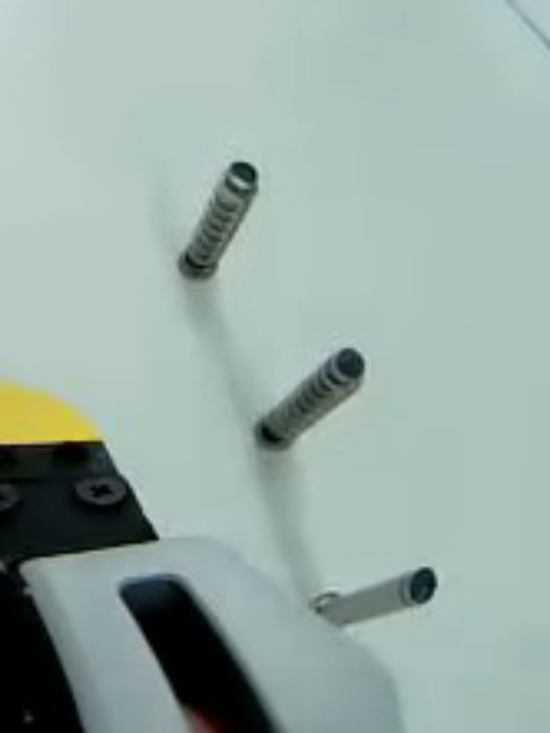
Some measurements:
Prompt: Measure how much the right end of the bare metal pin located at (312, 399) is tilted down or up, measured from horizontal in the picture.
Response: 39° up

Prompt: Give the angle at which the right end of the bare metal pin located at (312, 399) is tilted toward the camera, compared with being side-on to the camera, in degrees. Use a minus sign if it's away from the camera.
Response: 55

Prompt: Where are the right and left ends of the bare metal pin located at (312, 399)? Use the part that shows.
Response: (361, 357) and (260, 440)

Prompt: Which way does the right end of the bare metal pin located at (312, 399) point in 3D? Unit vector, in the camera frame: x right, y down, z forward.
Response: x=0.42, y=-0.40, z=-0.82

